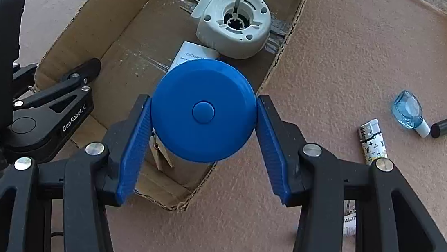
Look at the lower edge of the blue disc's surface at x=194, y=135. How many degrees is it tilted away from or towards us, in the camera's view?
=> Away by 13 degrees
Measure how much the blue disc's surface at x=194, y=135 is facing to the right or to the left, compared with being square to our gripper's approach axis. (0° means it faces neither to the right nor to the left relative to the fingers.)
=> Left by 3 degrees
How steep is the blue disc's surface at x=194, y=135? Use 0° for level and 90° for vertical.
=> 20 degrees
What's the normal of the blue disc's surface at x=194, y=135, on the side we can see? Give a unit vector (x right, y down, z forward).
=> (0.04, 0.18, -0.98)
